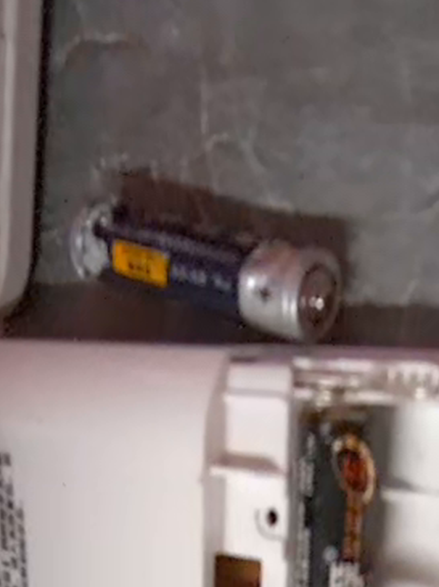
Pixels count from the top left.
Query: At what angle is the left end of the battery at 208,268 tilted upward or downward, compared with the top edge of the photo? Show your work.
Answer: Ends: left 72,232; right 339,303
Result: up by 15 degrees
